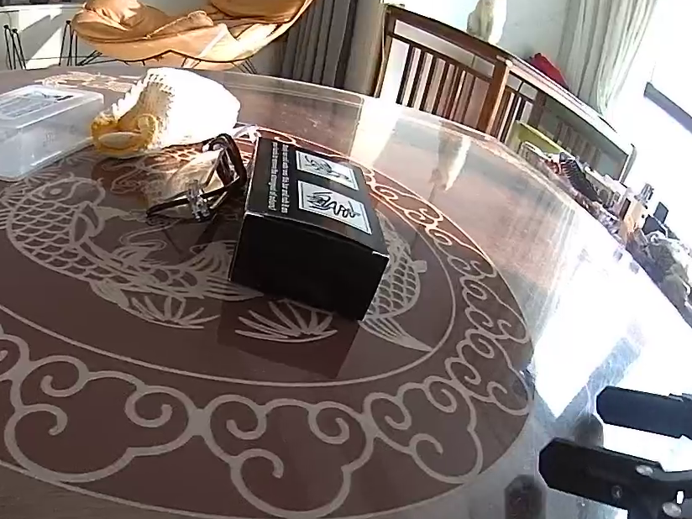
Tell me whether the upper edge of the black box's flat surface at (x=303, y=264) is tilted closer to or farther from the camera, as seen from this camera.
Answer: closer to the camera
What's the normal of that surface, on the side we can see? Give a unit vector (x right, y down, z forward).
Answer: x=0.03, y=0.51, z=-0.86
